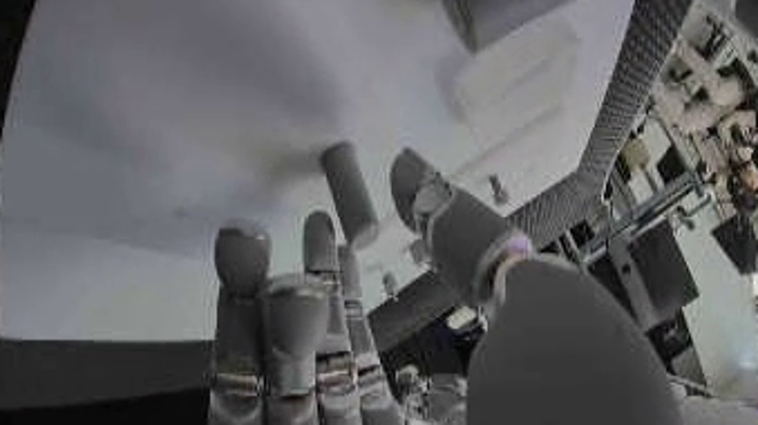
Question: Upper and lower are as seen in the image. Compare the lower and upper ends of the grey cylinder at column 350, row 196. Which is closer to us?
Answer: Lower

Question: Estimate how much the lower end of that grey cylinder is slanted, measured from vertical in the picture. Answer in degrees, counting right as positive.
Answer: 19

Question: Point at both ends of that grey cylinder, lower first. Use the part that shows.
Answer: column 367, row 245 and column 333, row 146

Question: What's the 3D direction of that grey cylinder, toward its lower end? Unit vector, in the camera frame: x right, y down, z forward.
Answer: [0.38, 0.79, -0.49]

